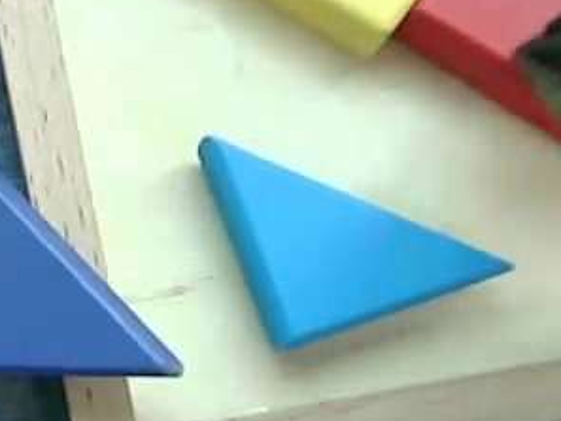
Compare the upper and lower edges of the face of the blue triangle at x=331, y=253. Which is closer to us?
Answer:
Lower
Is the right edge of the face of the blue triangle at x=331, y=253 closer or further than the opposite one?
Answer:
Further
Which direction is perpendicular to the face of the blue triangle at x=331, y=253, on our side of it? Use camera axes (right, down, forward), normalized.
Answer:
(0.25, -0.27, -0.93)
